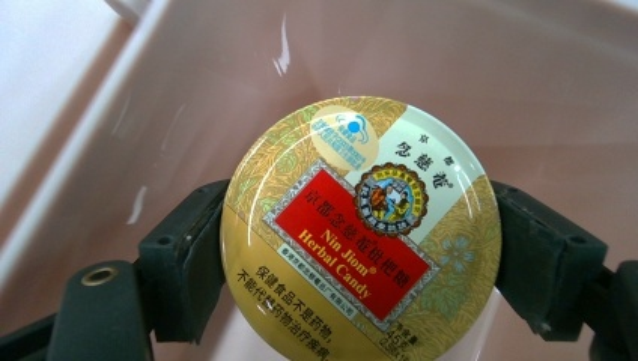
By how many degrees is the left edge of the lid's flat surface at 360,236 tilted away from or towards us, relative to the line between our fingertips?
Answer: Away by 2°
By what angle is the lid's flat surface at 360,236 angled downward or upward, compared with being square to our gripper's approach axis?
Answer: Up by 20°
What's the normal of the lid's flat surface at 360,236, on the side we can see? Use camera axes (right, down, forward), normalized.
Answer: (-0.04, -0.03, -1.00)
